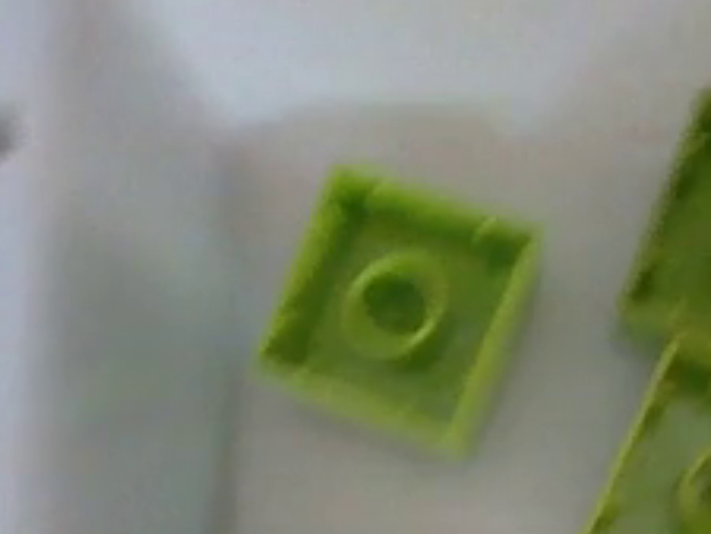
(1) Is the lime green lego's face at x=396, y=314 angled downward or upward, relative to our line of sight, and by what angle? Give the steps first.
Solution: Normal (right, down, forward): [-0.08, -0.28, -0.96]
Result: 14° up
